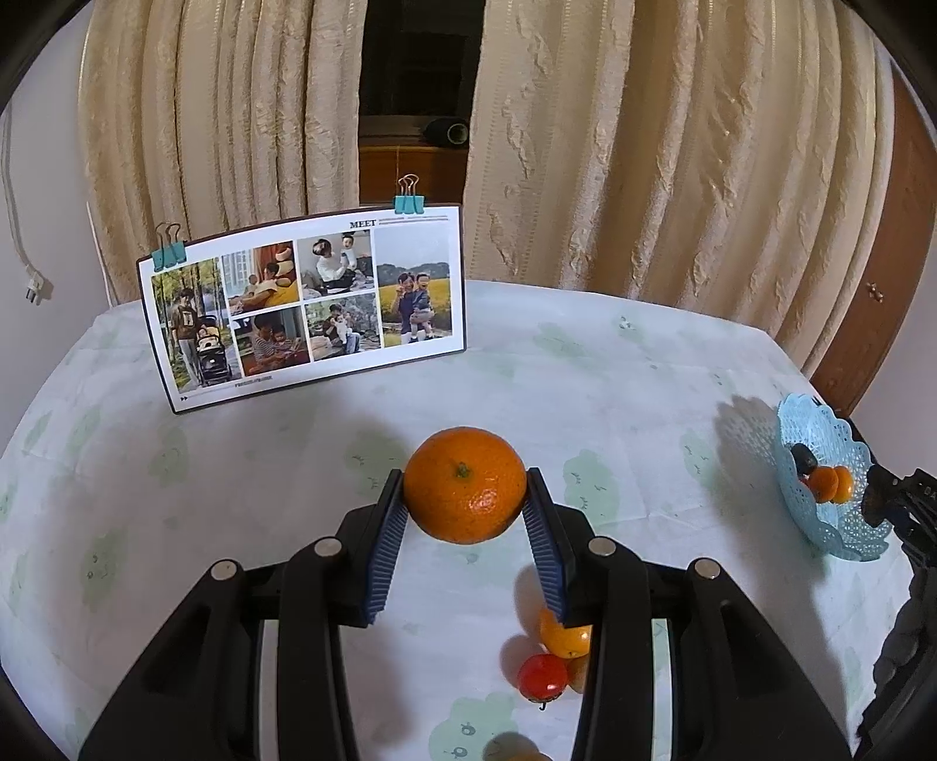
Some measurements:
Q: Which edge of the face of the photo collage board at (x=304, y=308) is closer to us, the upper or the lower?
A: The upper edge
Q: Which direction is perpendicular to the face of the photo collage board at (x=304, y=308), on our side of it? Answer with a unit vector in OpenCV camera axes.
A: [0.42, 0.36, -0.83]
